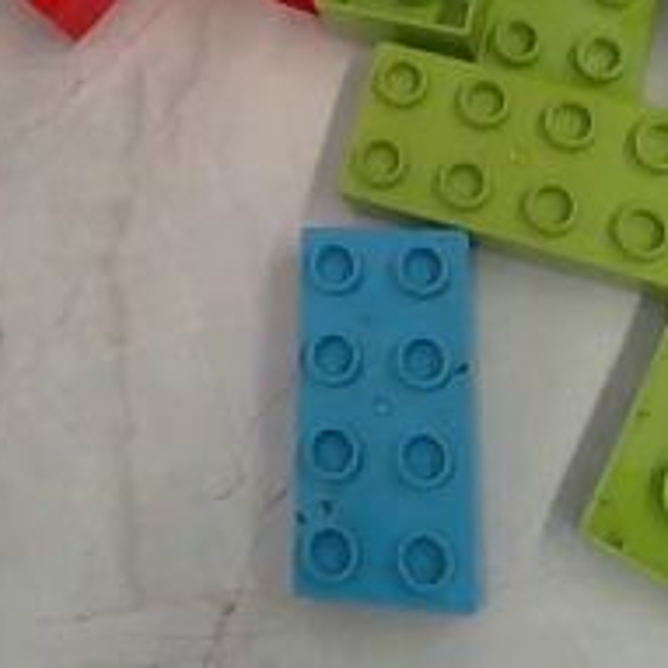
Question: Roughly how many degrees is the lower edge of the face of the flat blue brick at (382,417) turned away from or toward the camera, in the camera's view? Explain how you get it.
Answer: Normal (right, down, forward): (-0.16, -0.09, -0.98)
Result: toward by 2 degrees

